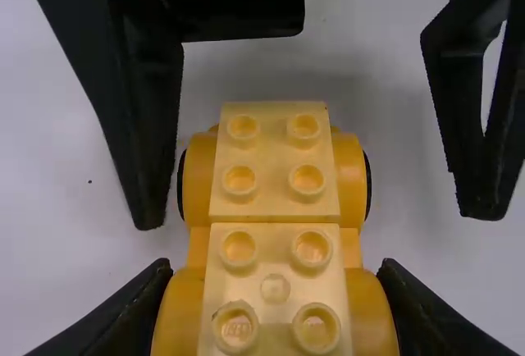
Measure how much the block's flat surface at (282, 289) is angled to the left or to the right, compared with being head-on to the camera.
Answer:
3° to the right
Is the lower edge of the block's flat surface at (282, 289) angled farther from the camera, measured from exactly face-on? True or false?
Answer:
false
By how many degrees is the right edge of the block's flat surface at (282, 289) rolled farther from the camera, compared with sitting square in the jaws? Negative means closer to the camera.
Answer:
1
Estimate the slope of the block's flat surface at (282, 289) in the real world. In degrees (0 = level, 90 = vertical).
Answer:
3°
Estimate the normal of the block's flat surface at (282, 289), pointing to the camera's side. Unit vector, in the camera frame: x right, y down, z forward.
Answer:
x=0.00, y=-0.54, z=-0.84
